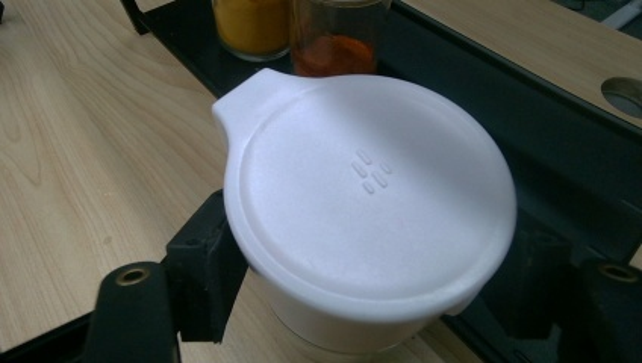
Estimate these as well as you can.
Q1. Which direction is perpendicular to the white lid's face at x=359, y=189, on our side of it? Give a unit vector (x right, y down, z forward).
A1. [-0.01, -0.44, -0.90]

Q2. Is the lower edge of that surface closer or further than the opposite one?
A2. Closer.

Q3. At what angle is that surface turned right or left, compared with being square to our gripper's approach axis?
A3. Left by 2 degrees.

